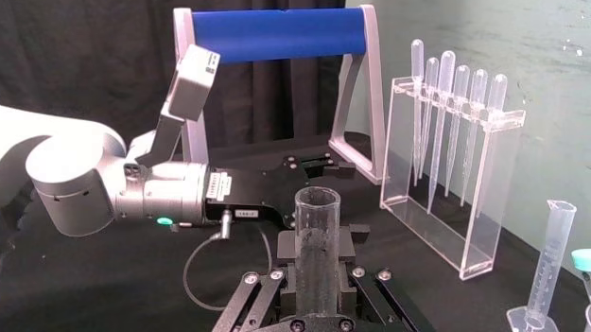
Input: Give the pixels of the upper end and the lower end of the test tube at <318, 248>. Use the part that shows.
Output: <322, 187> and <313, 317>
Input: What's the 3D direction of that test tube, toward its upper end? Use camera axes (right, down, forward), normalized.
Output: x=0.06, y=-0.97, z=-0.22
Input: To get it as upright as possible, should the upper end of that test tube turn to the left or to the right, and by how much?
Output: turn it to the left by 2°
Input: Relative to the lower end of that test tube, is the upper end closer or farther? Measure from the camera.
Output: closer
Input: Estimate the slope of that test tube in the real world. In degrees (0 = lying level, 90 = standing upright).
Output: 75°
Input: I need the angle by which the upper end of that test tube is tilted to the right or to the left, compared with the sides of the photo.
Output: to the right by 4°
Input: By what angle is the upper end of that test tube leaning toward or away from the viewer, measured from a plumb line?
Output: away from the viewer by 15°
